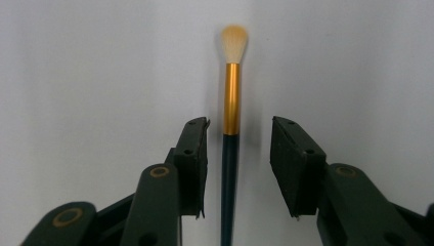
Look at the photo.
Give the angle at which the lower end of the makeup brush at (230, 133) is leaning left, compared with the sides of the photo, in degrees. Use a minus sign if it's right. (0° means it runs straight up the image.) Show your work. Ends: lower (226, 245); upper (235, 26)
Result: 2
